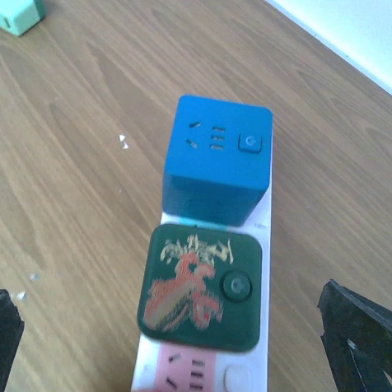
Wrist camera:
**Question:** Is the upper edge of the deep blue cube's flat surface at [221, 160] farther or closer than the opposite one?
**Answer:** Farther.

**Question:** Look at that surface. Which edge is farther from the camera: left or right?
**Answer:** The right edge.

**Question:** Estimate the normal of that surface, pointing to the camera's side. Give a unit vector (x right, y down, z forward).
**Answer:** x=0.14, y=-0.41, z=-0.90

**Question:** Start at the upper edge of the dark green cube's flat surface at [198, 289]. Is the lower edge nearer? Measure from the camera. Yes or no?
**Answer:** Yes.

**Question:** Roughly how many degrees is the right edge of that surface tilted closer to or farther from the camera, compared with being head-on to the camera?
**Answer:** 7° farther from the camera.

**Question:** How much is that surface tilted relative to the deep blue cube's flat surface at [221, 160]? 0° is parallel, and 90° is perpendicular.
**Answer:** 2°.

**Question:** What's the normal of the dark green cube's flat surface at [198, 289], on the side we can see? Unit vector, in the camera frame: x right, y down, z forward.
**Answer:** x=0.10, y=-0.43, z=-0.90

